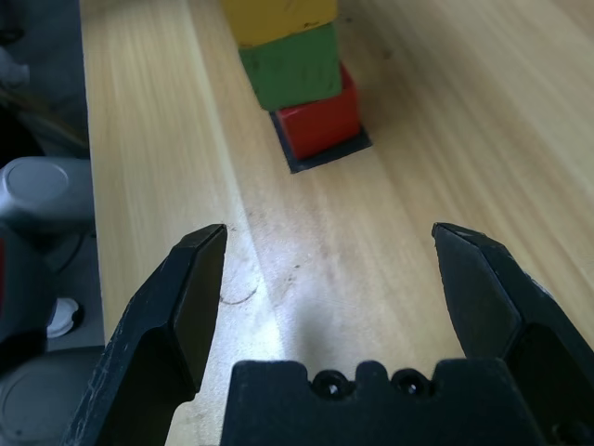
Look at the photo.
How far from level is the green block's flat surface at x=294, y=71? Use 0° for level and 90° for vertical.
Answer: 89 deg
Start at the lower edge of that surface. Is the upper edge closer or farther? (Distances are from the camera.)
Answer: Closer
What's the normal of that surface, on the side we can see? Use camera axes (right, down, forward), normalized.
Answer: x=0.18, y=0.88, z=-0.44
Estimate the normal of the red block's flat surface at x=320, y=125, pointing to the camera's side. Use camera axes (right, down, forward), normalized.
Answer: x=0.33, y=0.82, z=-0.46
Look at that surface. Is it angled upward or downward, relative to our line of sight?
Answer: Down
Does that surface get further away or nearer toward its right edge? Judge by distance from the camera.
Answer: Further away
